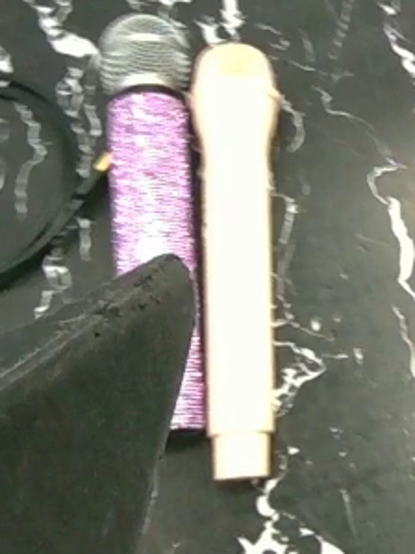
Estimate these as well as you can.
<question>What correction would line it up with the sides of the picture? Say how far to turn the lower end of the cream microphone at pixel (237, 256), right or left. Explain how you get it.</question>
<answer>Ends: lower (242, 479); upper (233, 43)
Result: turn it 1 degree left</answer>
